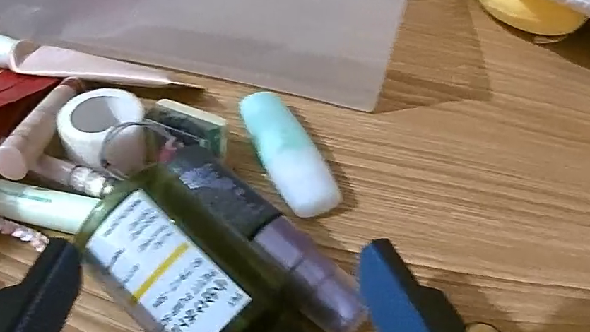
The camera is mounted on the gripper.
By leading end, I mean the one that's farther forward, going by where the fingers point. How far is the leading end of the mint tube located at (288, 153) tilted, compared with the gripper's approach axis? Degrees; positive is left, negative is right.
19
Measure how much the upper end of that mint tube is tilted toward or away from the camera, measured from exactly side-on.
away by 39 deg
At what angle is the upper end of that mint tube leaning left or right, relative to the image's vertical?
left by 30 deg
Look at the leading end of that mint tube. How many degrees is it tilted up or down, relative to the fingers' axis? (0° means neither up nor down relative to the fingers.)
up by 28 deg
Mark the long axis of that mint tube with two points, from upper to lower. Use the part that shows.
(252, 91) and (324, 216)
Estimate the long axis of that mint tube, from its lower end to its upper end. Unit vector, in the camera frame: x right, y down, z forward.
(-0.40, -0.70, 0.59)
